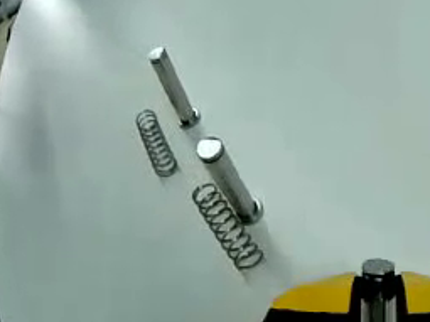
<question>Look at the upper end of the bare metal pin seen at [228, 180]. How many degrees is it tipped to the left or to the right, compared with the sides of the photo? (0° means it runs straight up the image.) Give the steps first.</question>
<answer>Ends: upper [203, 138]; lower [255, 221]
Result: 32 degrees left</answer>
